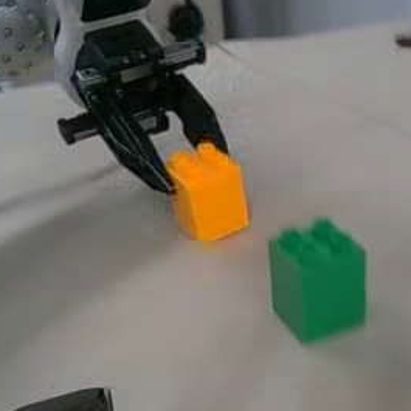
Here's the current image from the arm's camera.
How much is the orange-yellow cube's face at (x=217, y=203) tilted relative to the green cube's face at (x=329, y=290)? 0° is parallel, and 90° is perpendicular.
7 deg

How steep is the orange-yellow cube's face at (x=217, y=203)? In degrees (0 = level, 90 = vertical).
83 deg

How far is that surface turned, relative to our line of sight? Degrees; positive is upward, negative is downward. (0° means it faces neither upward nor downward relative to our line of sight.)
-29

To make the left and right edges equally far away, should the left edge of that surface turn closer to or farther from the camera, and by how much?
turn it farther from the camera by 24 deg

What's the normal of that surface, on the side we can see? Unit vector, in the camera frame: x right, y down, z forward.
[0.36, 0.45, -0.82]

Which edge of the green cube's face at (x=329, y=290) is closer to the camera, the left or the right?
left

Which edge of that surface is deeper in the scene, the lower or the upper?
lower

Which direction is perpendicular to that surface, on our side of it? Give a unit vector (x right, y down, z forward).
[0.36, 0.34, -0.87]

